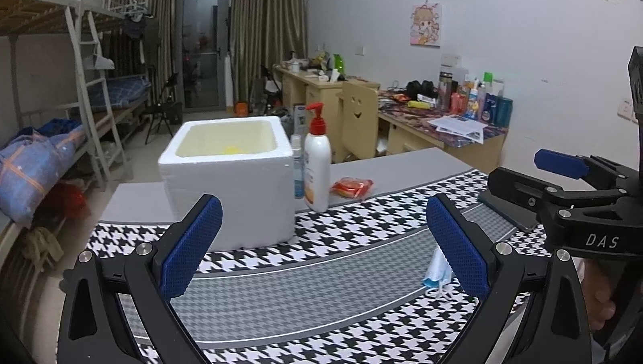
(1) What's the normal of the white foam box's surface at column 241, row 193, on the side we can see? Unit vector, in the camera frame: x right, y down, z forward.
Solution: x=0.29, y=0.54, z=-0.79
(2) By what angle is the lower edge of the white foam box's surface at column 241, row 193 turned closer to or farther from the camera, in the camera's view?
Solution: farther by 36°
